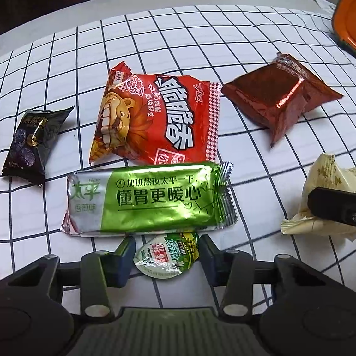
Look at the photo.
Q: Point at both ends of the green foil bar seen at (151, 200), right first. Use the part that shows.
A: (236, 195) and (66, 204)
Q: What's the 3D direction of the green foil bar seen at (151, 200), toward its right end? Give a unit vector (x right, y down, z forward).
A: (1.00, -0.06, 0.05)
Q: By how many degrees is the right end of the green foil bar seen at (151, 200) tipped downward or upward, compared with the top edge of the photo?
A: 3° up
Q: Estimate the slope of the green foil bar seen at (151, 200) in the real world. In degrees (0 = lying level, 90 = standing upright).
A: 0°
